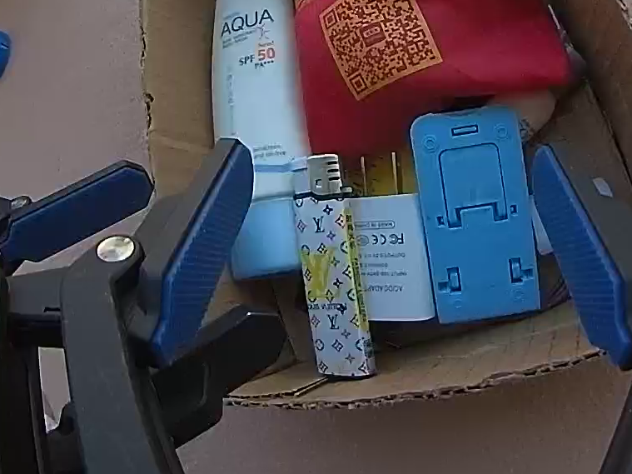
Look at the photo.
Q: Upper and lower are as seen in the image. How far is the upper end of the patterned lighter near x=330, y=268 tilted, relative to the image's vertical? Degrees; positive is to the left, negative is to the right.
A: 7
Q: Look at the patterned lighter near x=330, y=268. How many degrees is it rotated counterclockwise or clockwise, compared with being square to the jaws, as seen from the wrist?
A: 9° CCW
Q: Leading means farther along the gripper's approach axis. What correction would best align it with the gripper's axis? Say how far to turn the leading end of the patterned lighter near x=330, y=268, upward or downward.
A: Turn it 51° down
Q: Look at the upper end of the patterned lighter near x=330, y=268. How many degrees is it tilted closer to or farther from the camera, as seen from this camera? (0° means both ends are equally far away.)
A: 4° closer
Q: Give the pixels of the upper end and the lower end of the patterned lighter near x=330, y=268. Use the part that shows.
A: x=318, y=155 and x=345, y=379
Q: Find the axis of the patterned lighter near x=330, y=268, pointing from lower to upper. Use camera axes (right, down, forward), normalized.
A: [-0.09, -1.00, 0.00]
